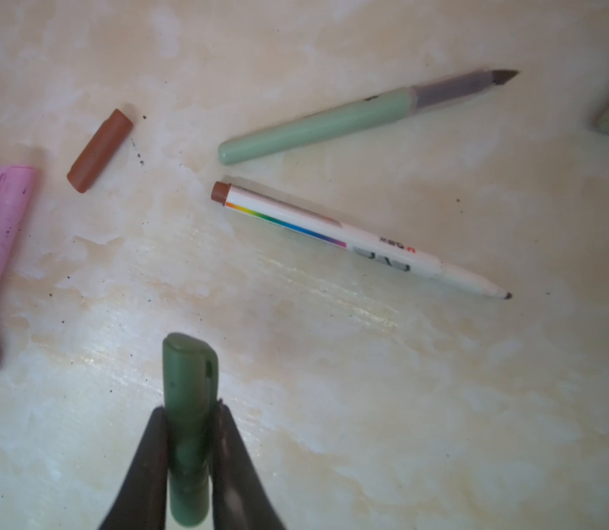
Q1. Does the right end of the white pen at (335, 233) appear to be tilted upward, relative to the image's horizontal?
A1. no

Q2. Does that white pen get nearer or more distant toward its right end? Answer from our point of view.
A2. more distant

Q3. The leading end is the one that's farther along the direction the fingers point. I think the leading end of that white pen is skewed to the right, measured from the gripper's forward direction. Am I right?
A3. no

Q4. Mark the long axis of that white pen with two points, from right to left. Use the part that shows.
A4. (512, 296) and (212, 189)

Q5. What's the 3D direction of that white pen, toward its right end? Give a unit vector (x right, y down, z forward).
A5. [0.91, 0.34, 0.23]

